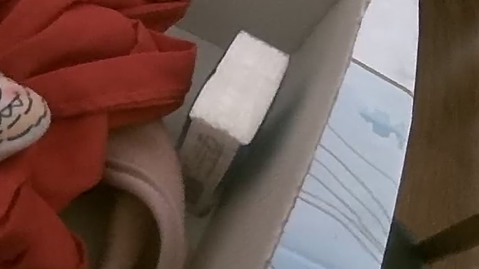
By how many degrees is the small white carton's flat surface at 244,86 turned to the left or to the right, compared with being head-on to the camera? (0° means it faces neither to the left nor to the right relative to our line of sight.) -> to the right by 22 deg
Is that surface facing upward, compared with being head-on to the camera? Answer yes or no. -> yes
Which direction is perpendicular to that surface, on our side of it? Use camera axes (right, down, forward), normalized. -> x=0.32, y=-0.45, z=-0.84
